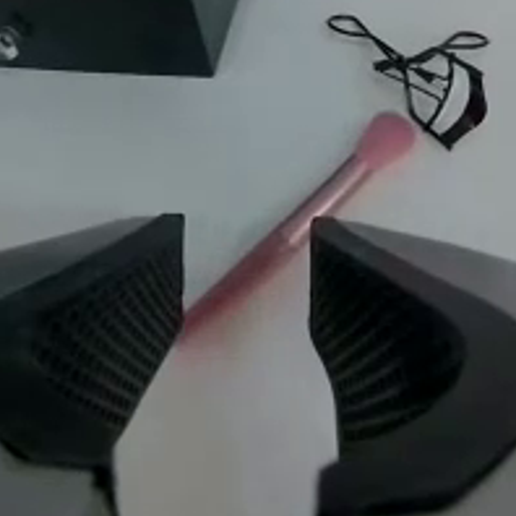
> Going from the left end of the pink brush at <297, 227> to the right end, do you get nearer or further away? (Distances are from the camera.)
Further away.
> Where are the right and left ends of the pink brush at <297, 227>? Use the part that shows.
<405, 119> and <176, 331>
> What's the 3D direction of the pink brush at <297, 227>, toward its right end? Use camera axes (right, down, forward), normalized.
x=0.74, y=-0.65, z=0.14
